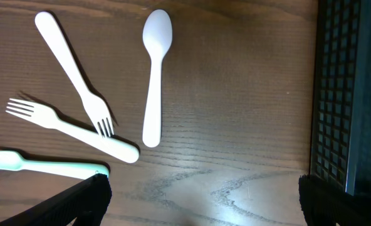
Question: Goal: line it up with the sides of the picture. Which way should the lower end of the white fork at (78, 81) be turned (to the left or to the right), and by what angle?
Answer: turn it 31° left

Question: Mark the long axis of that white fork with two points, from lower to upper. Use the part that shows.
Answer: (111, 135) and (37, 13)

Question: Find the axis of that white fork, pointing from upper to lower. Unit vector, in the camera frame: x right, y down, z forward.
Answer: x=0.47, y=0.88, z=0.09

